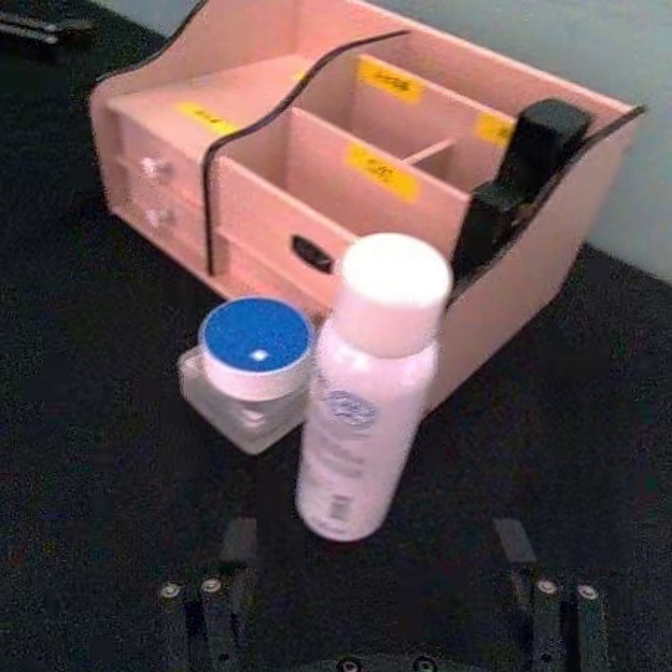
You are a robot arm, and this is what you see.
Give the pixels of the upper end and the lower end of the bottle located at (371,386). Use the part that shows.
(405,235) and (335,540)

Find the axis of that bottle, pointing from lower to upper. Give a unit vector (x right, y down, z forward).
x=0.12, y=-0.77, z=-0.63

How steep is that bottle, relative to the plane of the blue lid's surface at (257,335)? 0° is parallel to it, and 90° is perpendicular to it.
84°.

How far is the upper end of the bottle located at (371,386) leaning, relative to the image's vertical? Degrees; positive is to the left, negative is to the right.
-13

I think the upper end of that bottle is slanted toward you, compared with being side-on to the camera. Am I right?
Yes.

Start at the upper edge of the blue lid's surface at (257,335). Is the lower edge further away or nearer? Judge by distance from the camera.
Nearer.

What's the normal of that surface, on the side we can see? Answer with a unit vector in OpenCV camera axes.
x=0.12, y=-0.70, z=-0.70

